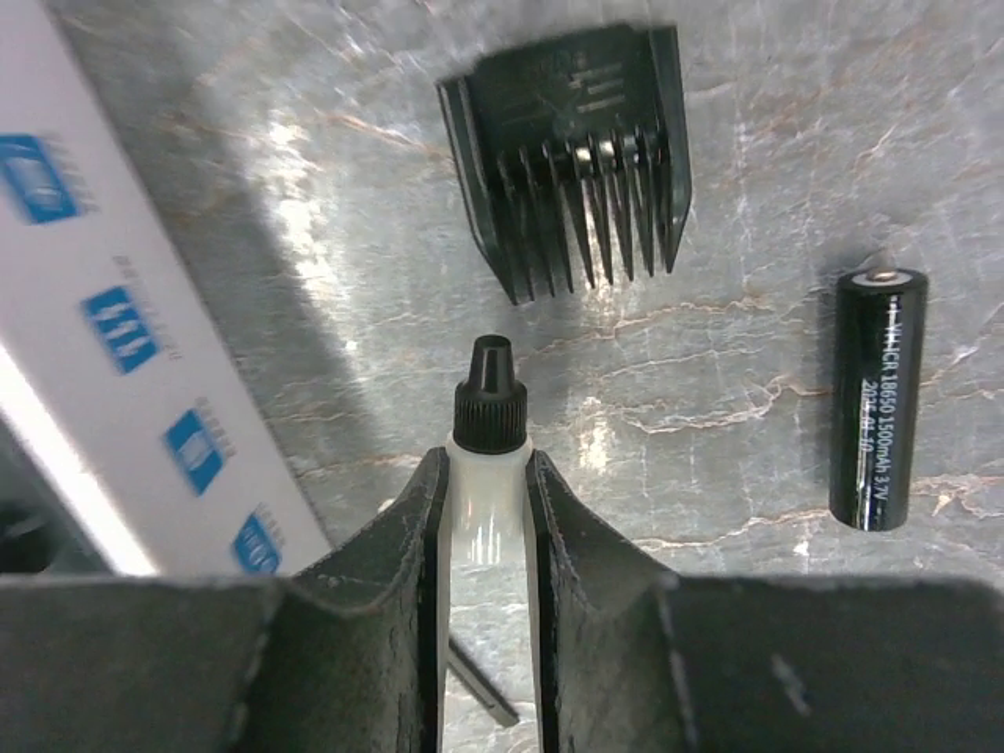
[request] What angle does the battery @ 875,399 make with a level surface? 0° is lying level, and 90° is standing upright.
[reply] 2°
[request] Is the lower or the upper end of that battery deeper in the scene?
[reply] the lower end
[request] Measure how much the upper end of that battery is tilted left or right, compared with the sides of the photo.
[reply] 4° right
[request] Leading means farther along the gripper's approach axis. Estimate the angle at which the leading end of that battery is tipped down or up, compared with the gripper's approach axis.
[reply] 62° up
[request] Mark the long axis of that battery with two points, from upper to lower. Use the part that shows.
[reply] 885,267 and 865,531
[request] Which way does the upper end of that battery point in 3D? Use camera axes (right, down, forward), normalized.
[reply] [-0.15, -0.92, -0.35]
